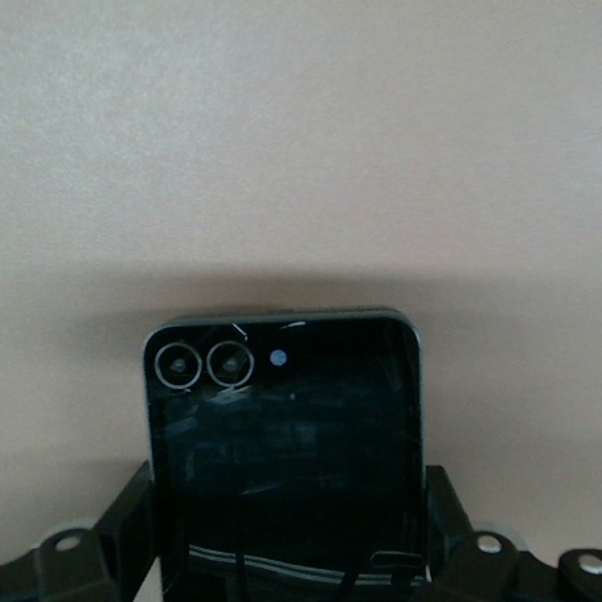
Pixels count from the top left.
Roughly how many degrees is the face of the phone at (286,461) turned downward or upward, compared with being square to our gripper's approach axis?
Upward by 2 degrees
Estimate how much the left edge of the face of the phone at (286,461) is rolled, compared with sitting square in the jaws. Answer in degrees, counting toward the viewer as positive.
2
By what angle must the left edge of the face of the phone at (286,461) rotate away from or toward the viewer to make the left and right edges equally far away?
Turn it toward the viewer by 2 degrees
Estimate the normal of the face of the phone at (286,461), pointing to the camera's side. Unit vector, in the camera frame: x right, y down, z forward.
(-0.01, 0.07, -1.00)
